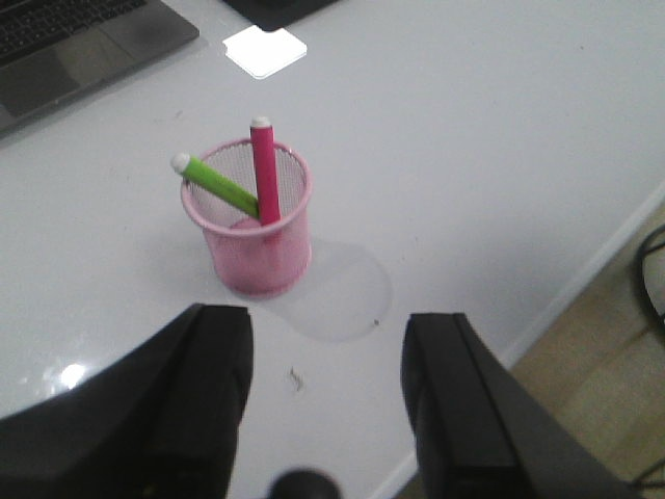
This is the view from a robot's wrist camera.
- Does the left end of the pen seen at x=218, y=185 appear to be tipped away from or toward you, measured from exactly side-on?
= toward
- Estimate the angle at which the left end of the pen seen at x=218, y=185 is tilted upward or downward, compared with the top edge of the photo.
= 30° up
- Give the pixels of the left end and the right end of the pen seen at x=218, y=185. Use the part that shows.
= x=172, y=158 and x=262, y=210
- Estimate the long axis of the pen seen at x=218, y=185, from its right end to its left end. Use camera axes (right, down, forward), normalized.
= x=-0.54, y=-0.31, z=-0.78
